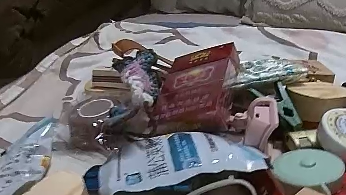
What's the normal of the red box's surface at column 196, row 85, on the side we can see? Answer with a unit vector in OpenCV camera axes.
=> (-0.45, -0.72, -0.53)
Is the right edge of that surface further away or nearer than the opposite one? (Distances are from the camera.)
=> nearer
